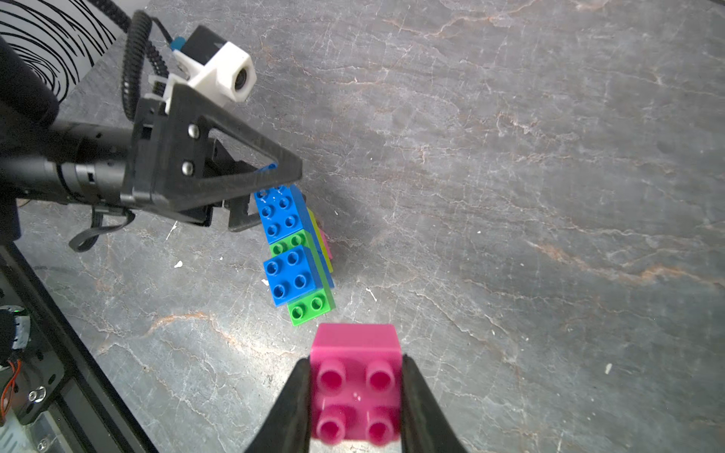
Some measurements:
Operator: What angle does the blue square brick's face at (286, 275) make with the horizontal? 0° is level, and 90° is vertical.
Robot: 1°.
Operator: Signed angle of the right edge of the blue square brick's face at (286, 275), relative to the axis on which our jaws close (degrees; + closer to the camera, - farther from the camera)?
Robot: 9
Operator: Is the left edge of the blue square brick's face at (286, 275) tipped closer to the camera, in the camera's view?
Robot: Nope.
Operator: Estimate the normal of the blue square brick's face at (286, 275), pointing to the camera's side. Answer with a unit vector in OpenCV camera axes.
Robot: [-0.13, -0.23, -0.96]
